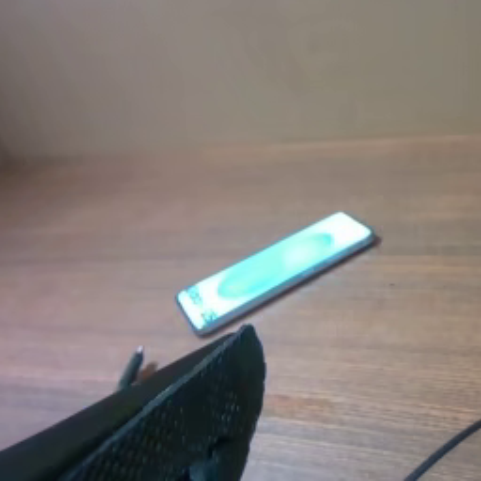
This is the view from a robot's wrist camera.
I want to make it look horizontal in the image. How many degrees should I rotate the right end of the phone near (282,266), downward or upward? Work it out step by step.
Ends: right (367,221); left (185,317)
Result: turn it 28° down
